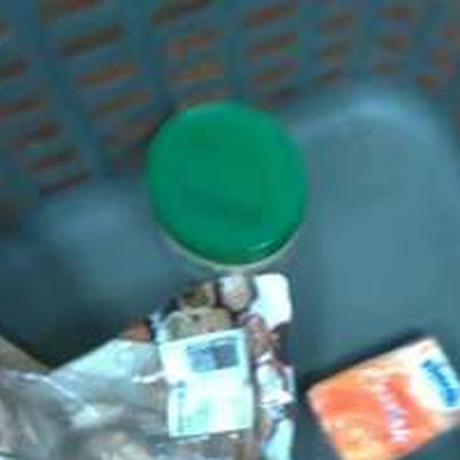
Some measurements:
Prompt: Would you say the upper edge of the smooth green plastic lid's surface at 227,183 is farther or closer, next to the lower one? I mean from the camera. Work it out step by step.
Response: Normal (right, down, forward): (-0.05, -0.23, -0.97)
Result: Farther

